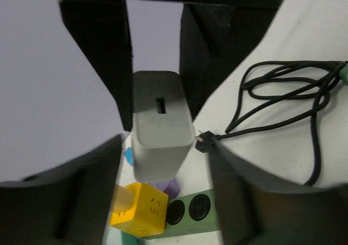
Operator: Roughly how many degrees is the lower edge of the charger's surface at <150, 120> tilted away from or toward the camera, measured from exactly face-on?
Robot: Toward the camera by 34°.
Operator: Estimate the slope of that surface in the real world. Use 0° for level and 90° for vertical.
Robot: 53°.
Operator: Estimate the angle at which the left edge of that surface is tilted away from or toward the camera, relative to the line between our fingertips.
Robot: Toward the camera by 9°.
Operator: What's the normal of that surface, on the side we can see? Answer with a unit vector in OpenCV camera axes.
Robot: x=0.16, y=-0.54, z=-0.83
